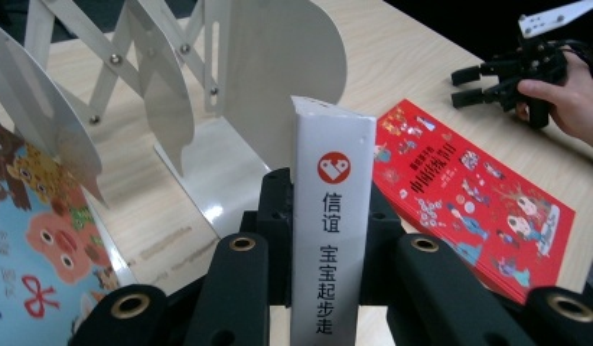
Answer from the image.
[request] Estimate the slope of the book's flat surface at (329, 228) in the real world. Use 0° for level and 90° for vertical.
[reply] 55 deg
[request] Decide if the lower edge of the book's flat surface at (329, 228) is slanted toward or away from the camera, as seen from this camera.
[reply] away
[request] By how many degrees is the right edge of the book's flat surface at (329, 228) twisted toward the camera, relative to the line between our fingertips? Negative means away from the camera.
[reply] 1
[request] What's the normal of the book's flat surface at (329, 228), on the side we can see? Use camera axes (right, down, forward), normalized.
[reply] (0.02, 0.26, -0.97)
